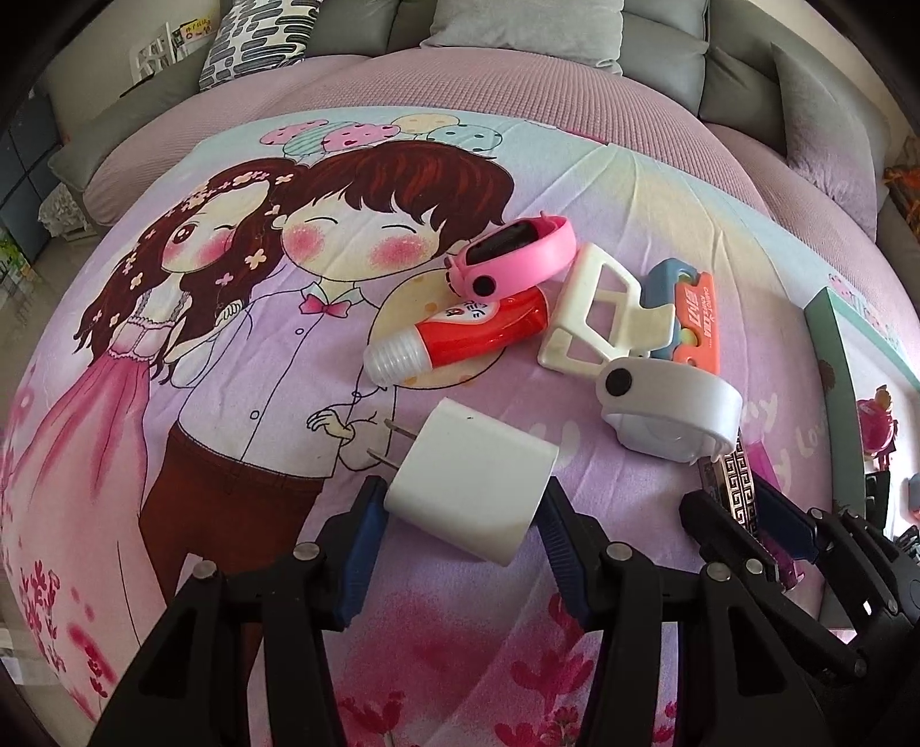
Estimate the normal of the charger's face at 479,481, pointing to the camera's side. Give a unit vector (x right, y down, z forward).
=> [0.01, -0.49, -0.87]
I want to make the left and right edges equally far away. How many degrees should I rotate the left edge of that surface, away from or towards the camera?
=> turn it 3 degrees away from the camera
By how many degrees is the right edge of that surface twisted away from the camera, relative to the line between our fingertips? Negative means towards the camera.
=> -1
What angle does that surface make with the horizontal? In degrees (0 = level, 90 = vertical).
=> 3 degrees
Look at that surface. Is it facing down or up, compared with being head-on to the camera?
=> up
